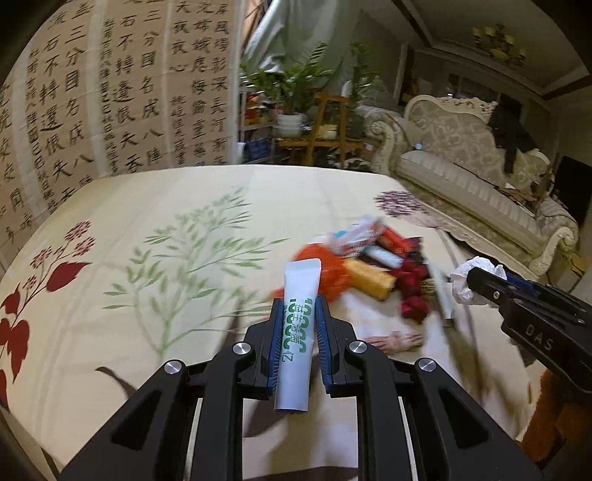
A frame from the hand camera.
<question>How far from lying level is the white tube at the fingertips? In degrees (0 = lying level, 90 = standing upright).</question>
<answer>3°</answer>
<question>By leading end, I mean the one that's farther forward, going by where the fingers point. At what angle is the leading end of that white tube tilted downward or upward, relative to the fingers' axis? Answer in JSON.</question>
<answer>{"direction": "up", "degrees": 28}</answer>
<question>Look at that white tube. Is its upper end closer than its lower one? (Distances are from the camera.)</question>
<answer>No</answer>
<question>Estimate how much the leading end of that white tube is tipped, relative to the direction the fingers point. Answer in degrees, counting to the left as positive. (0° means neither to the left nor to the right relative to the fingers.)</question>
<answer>-6</answer>
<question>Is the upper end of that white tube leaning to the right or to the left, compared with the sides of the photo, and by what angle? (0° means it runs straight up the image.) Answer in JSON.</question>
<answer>{"direction": "right", "degrees": 5}</answer>
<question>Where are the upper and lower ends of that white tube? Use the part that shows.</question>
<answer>(305, 257) and (290, 412)</answer>
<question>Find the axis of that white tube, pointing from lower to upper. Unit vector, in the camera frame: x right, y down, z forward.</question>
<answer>[0.09, -0.66, 0.75]</answer>
